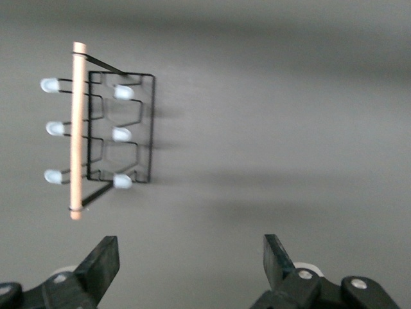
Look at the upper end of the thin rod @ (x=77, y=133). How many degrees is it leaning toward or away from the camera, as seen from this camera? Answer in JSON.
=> {"direction": "toward", "degrees": 6}
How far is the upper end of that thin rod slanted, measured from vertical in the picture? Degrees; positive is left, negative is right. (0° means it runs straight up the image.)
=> -1
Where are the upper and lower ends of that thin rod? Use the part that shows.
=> (x=79, y=42) and (x=75, y=220)
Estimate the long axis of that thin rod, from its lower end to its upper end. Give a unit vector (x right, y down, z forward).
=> (0.09, -0.99, -0.14)
